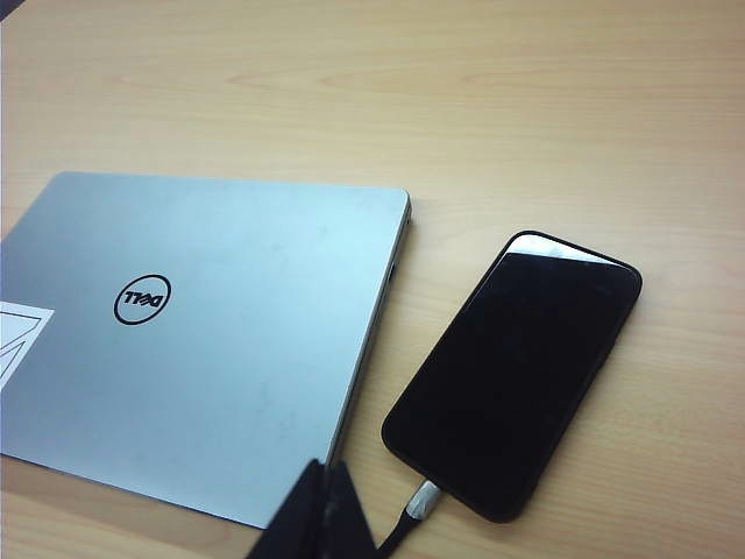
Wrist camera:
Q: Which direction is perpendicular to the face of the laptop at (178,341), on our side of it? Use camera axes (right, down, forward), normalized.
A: x=-0.21, y=-0.57, z=-0.80
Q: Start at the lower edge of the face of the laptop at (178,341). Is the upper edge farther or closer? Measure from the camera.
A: Farther
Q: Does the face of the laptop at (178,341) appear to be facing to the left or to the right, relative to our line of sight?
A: To the left
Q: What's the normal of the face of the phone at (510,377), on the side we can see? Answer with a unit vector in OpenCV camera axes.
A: x=-0.22, y=-0.57, z=-0.79
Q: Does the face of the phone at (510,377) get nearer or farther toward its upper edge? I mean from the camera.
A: Farther
